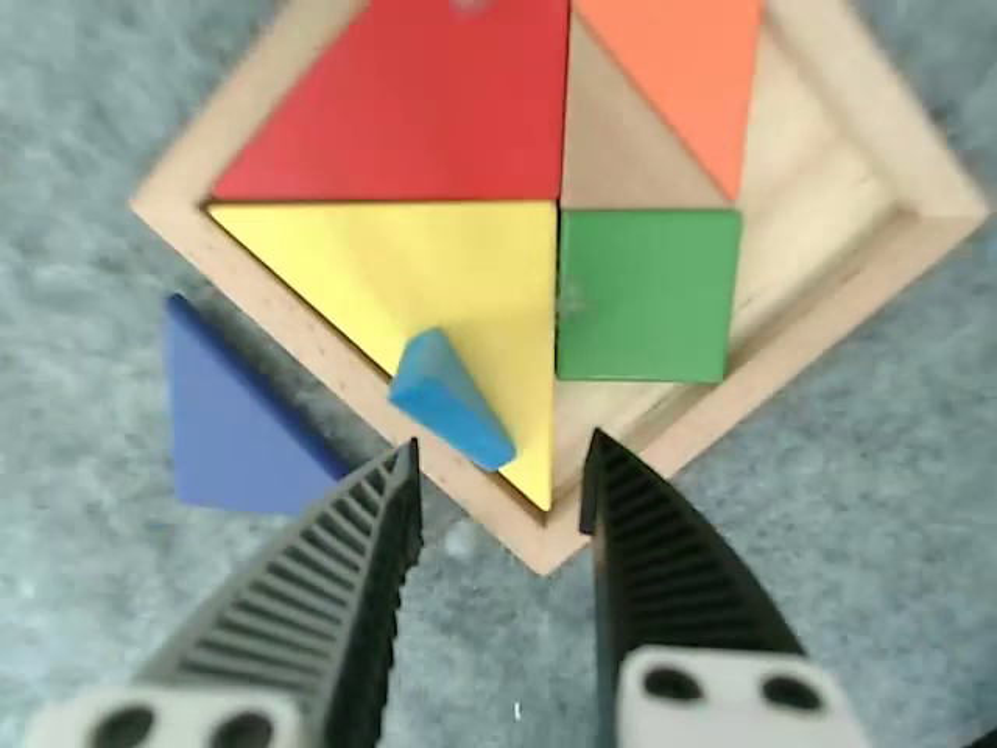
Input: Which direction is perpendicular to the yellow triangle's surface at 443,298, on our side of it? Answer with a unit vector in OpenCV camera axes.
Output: (0.00, 0.34, -0.94)
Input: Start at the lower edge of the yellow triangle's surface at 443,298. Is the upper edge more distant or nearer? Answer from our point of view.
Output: nearer
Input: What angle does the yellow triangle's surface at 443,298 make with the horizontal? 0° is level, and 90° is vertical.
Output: 3°
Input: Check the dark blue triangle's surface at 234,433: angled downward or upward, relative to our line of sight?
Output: down
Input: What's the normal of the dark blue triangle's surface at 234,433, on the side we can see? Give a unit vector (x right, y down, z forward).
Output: (-0.04, 0.37, -0.93)
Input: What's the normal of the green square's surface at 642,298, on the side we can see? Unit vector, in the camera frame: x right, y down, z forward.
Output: (-0.01, 0.35, -0.94)
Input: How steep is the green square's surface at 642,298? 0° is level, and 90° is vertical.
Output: 3°
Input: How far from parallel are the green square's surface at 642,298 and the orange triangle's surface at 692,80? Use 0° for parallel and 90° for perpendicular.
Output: 1°
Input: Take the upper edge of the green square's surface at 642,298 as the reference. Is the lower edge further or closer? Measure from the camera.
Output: further
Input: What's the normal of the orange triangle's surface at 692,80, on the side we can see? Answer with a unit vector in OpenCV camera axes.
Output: (0.00, 0.35, -0.94)
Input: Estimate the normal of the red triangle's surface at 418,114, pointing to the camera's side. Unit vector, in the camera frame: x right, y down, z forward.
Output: (-0.01, 0.34, -0.94)
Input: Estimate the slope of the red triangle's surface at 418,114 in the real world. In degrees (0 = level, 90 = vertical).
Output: 3°
